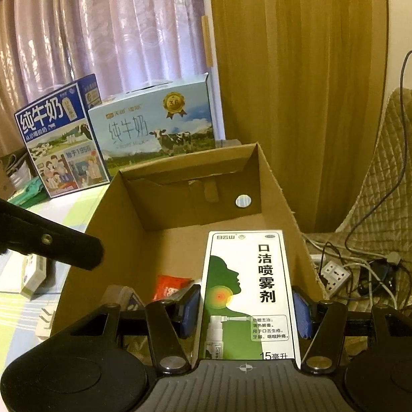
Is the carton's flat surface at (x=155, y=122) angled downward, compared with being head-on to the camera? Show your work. Normal (right, down, forward): [-0.03, 0.59, -0.81]
Result: Yes.
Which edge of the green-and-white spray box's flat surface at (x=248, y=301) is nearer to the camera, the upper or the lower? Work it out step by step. Normal (right, down, forward): [-0.15, -0.78, -0.61]
Result: The lower edge.
